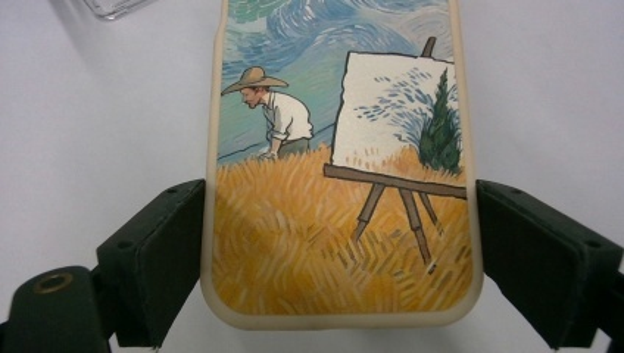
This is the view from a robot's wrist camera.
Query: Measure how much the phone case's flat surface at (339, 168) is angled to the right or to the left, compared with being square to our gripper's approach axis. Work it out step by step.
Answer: Normal (right, down, forward): [-0.02, -0.19, -0.98]
Fingers: [-0.01, -0.31, 0.95]
Result: left by 2°
